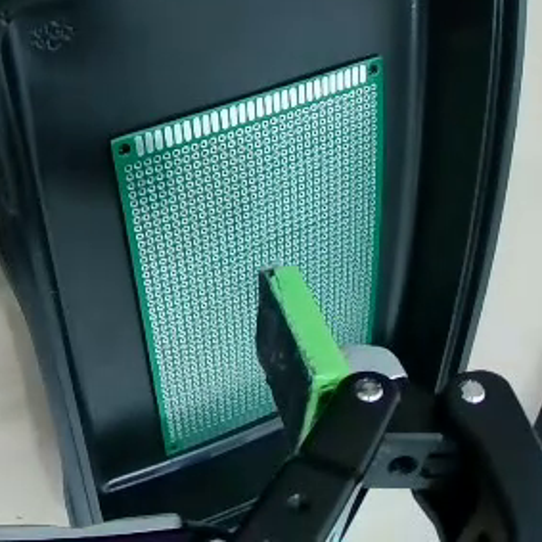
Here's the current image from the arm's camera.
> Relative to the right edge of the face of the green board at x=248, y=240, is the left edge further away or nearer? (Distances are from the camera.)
nearer
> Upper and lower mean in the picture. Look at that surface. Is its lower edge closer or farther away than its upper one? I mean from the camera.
farther away
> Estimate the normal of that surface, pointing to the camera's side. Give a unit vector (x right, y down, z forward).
x=0.50, y=0.53, z=-0.68
